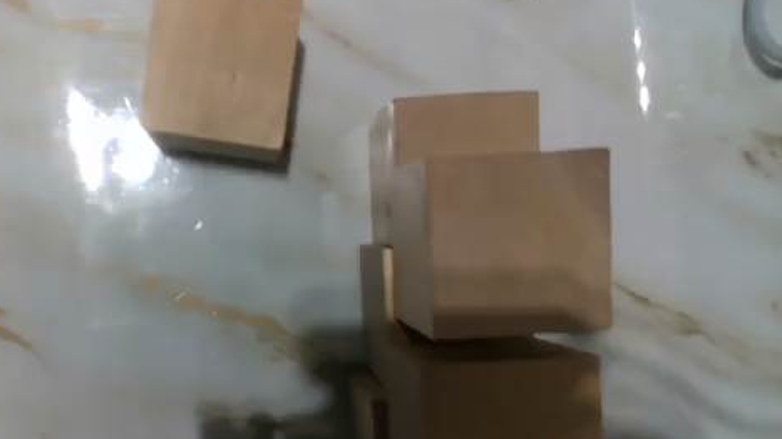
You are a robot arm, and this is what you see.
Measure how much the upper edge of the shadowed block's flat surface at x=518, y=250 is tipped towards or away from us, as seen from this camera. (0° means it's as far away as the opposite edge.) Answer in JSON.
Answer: {"direction": "towards", "degrees": 3}
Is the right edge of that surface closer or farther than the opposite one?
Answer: farther
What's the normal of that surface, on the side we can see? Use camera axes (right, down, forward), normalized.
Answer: [0.22, 0.00, -0.98]
